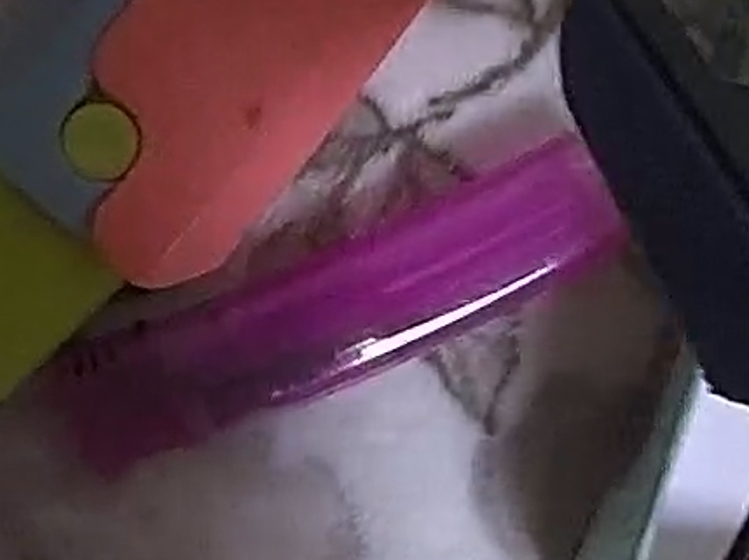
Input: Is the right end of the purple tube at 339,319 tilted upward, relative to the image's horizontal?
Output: Yep
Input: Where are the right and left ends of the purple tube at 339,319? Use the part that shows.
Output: 605,185 and 59,423
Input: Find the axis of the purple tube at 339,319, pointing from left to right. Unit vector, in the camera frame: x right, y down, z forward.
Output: x=0.91, y=-0.42, z=0.02
